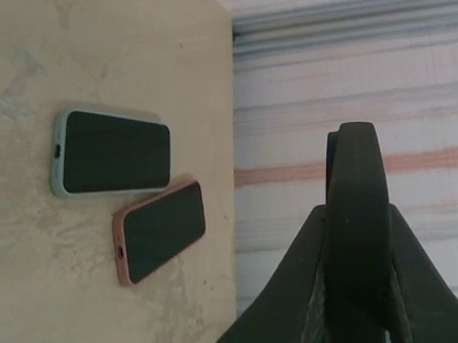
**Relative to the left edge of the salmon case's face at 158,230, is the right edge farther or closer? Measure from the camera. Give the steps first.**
Normal (right, down, forward): (0.89, -0.06, -0.44)
Result: farther

